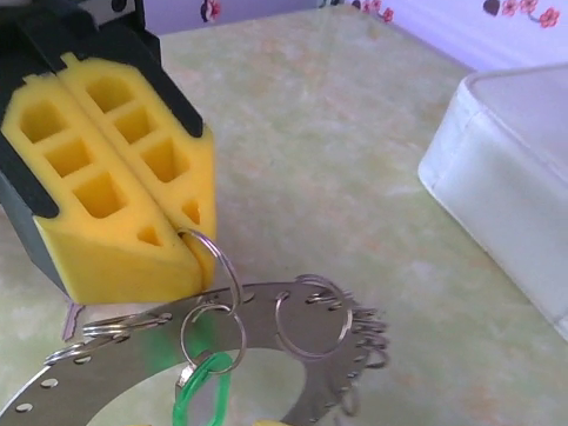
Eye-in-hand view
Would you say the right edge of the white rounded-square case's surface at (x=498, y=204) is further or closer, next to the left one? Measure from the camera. Closer.
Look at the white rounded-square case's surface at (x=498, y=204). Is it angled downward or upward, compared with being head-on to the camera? Down.
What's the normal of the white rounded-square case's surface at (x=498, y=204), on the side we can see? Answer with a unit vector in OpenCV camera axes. x=-0.90, y=0.15, z=-0.41
